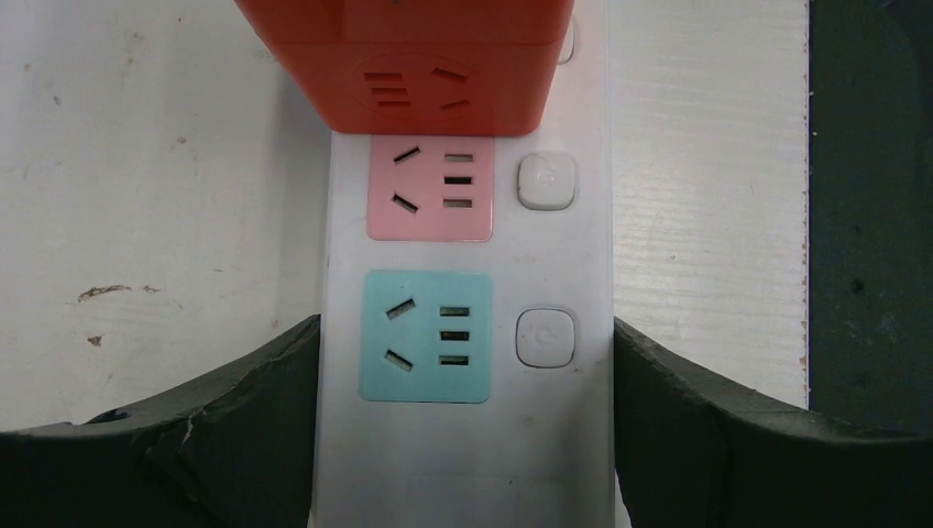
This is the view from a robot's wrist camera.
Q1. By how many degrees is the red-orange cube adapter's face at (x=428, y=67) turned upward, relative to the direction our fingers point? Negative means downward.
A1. -28

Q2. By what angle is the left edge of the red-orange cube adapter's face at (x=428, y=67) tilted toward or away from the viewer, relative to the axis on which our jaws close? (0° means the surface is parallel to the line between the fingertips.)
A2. 0°

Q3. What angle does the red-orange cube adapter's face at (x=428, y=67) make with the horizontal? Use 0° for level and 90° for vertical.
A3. 85°

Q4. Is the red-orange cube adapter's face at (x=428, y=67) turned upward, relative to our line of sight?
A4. no

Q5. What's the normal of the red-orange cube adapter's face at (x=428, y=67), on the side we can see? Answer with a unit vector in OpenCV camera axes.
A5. x=-0.01, y=0.98, z=-0.22

